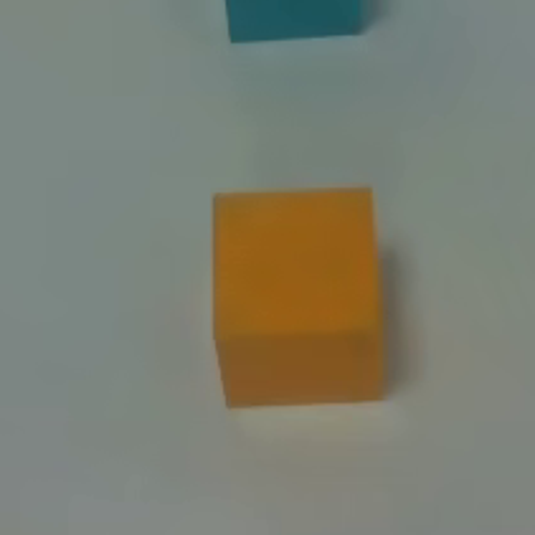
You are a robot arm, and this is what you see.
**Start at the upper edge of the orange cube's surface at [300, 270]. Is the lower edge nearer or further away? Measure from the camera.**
Nearer.

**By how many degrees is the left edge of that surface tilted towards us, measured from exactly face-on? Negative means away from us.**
-2

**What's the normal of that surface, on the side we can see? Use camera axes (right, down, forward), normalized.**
x=-0.05, y=-0.49, z=-0.87

